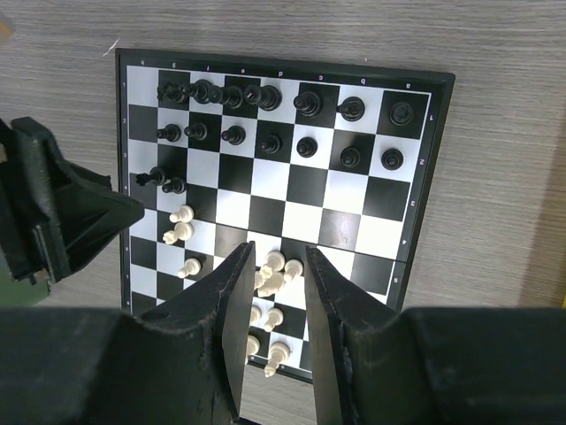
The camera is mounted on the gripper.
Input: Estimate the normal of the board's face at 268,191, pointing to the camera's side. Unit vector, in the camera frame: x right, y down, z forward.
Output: [-0.29, 0.24, -0.93]
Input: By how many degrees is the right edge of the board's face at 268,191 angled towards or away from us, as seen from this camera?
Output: 20 deg towards us.
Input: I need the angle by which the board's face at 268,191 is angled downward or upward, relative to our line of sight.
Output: 12 deg downward.
